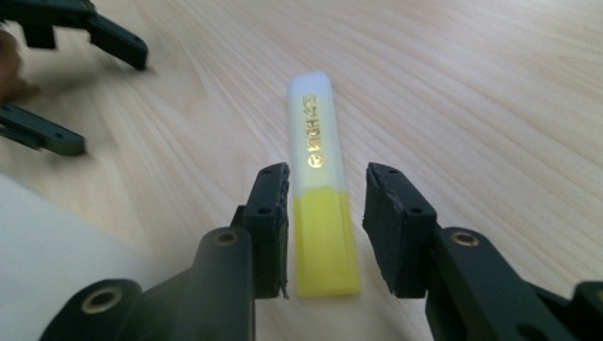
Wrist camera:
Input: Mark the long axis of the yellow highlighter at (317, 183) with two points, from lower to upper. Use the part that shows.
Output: (328, 295) and (306, 73)
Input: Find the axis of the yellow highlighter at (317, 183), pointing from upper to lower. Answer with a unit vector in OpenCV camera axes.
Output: x=0.05, y=0.80, z=-0.60
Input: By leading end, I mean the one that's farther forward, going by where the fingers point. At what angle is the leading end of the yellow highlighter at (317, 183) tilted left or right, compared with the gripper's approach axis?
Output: 3° left.
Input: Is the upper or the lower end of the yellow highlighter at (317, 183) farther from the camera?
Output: Upper.
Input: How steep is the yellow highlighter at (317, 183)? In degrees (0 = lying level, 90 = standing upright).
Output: 2°.
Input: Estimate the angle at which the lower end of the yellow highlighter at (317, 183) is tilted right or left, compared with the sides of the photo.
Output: 6° right.
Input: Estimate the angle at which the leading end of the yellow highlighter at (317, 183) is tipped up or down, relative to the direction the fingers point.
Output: 35° up.
